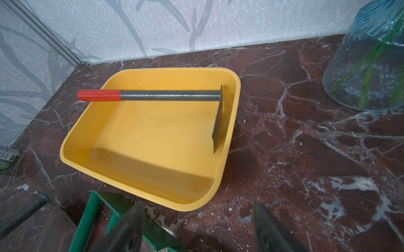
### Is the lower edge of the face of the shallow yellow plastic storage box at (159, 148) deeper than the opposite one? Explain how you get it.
Normal (right, down, forward): x=-0.23, y=-0.50, z=-0.84
Result: No

